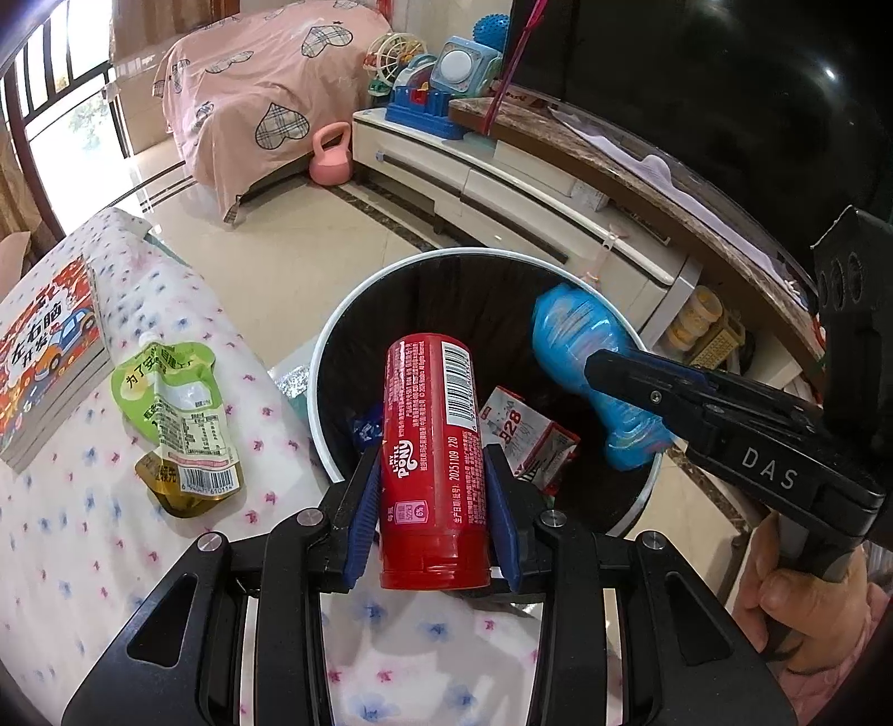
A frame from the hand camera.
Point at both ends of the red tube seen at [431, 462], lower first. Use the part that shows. [434, 589] and [429, 333]
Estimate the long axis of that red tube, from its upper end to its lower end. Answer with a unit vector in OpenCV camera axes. [0.04, 0.83, -0.55]
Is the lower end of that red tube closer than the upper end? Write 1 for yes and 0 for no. 1
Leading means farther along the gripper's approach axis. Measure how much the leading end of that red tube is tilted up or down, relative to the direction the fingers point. Up by 42°
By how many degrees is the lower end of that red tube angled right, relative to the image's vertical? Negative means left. 1
